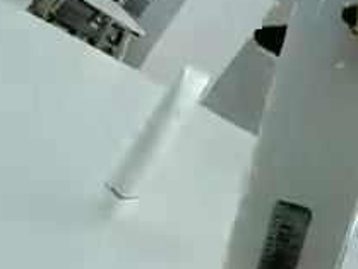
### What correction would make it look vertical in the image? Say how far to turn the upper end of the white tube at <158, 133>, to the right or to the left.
turn it 31° left

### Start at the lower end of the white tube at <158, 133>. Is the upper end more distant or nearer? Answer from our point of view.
nearer

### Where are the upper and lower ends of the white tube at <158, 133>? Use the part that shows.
<199, 69> and <120, 198>

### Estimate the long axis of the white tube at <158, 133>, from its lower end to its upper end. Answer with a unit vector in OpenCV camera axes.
[0.52, -0.81, -0.27]

